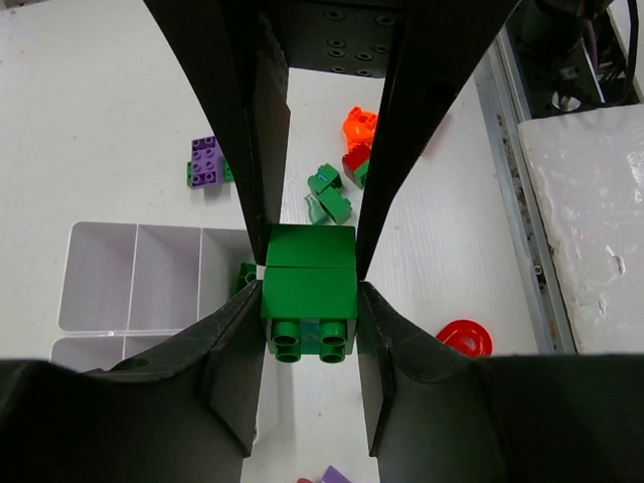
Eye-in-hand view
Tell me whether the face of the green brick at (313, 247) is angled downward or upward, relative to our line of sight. upward
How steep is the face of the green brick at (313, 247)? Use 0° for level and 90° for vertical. 23°
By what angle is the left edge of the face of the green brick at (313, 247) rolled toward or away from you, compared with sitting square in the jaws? 2° toward me
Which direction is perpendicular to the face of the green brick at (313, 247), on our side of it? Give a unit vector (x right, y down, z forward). [0.02, -0.62, -0.78]
